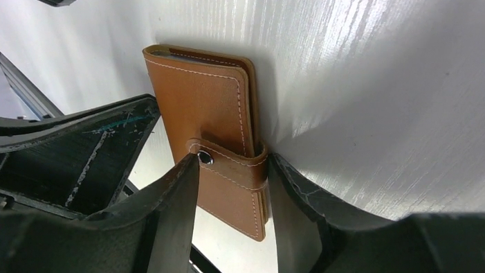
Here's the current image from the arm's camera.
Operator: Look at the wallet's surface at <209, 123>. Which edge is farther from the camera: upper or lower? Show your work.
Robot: Normal (right, down, forward): [-0.59, 0.51, -0.63]
Result: Lower
